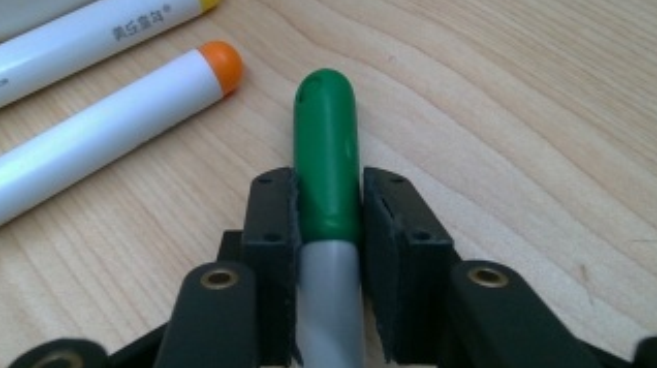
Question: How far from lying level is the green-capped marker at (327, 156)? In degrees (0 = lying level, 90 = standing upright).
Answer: 1 degree

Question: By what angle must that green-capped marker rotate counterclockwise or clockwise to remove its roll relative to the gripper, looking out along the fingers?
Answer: 0 degrees

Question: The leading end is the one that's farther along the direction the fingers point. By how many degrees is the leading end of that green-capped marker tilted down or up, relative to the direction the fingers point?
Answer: 47 degrees up

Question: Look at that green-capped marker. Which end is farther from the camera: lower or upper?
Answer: upper

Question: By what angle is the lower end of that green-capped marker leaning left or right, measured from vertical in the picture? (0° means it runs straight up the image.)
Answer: 2 degrees right

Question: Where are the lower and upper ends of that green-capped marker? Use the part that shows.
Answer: (330, 243) and (324, 69)

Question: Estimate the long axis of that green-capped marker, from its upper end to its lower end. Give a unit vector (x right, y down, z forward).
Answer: x=0.03, y=0.91, z=-0.40

